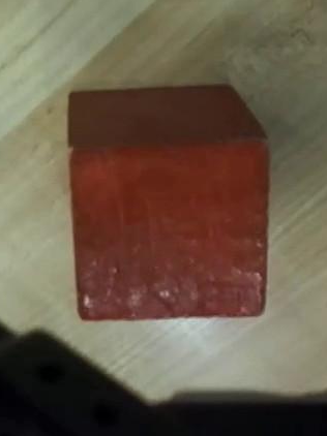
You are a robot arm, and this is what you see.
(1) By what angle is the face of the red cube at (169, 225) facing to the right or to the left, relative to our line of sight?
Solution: 6 degrees right
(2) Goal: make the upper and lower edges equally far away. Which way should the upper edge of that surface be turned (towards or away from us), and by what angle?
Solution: turn it 26 degrees away from us
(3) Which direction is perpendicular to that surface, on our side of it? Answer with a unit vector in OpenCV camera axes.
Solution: (0.08, 0.43, -0.90)
